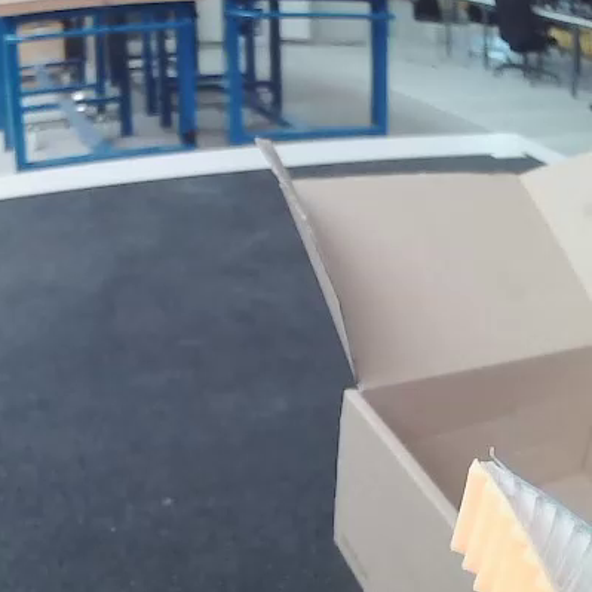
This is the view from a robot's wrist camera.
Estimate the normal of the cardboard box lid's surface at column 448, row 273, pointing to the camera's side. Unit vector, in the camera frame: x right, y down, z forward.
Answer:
(0.22, -0.59, -0.77)
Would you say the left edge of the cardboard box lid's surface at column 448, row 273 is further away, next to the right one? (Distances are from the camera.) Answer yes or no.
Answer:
No
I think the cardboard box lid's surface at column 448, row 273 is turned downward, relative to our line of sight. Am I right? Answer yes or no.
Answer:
No
